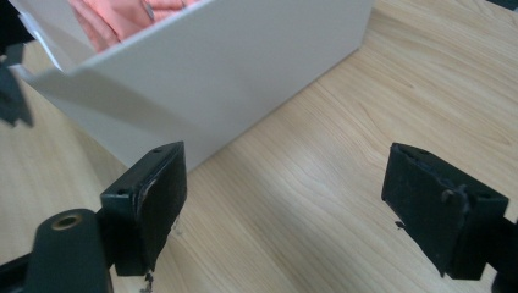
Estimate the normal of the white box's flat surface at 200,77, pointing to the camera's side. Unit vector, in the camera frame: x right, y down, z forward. x=0.64, y=0.65, z=-0.42
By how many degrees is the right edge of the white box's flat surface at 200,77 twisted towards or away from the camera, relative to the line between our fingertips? 39° away from the camera
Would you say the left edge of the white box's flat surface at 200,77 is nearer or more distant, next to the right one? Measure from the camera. nearer
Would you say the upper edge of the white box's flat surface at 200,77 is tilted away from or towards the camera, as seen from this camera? towards the camera
